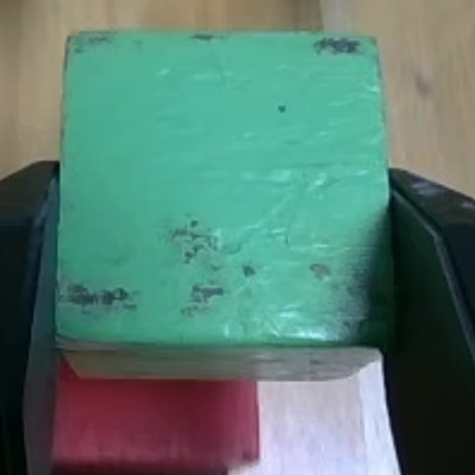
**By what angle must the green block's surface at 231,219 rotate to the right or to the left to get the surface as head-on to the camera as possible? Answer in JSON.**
{"turn": "left", "degrees": 3}

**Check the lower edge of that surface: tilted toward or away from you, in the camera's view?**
Toward.

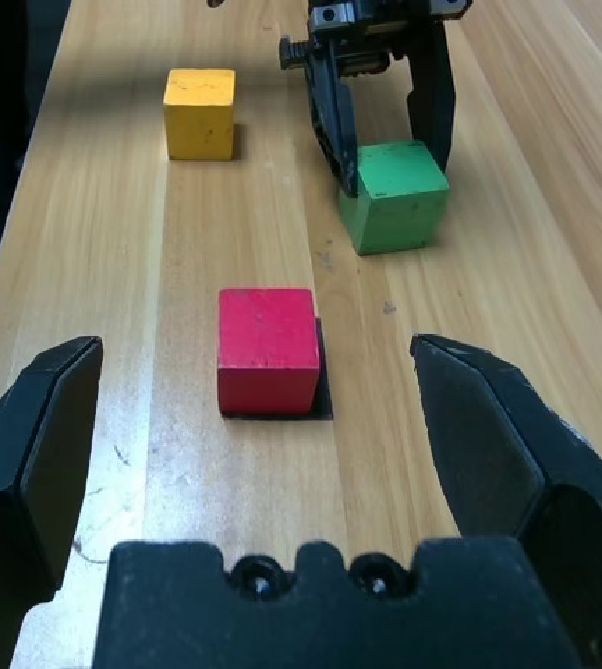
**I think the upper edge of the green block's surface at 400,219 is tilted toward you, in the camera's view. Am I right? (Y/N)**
Y

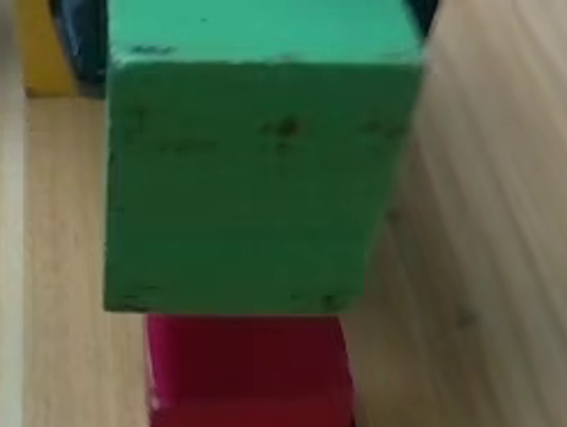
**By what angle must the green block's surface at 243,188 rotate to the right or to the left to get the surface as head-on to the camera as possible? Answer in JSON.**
{"turn": "left", "degrees": 6}

